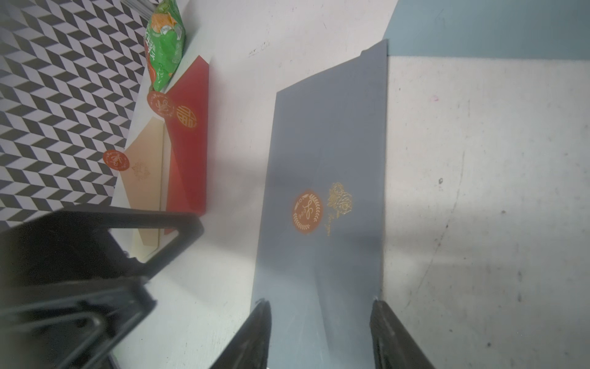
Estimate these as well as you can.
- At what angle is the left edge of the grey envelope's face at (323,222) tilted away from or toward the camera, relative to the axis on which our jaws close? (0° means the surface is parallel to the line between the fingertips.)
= 36 deg away.
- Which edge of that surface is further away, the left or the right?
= Left.
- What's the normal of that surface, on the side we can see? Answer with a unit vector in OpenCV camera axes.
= x=-0.64, y=-0.21, z=-0.74
